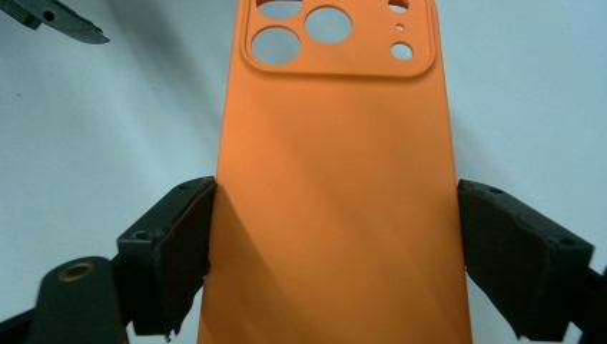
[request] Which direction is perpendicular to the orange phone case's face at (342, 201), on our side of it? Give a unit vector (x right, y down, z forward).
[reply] x=-0.03, y=-0.26, z=-0.97
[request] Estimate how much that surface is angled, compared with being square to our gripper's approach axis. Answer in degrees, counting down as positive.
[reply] -33
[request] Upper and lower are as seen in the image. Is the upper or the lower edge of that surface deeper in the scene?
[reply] the upper edge
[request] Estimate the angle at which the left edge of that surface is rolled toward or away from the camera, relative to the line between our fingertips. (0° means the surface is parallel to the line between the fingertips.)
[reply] away from the camera by 2°
